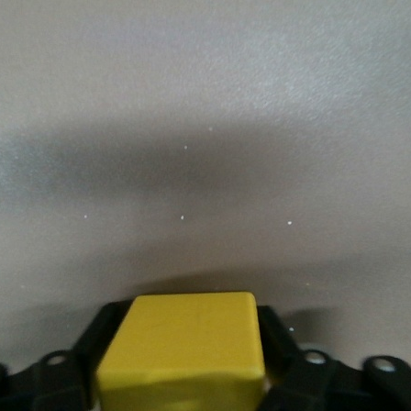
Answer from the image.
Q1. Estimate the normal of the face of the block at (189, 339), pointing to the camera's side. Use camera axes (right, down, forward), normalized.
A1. [-0.07, -0.95, -0.29]

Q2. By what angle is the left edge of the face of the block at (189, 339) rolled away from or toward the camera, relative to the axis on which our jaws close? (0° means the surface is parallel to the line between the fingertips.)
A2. 3° away from the camera

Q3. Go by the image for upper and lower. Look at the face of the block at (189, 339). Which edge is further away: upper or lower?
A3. the upper edge

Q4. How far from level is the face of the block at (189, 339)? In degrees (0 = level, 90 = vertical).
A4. 86°

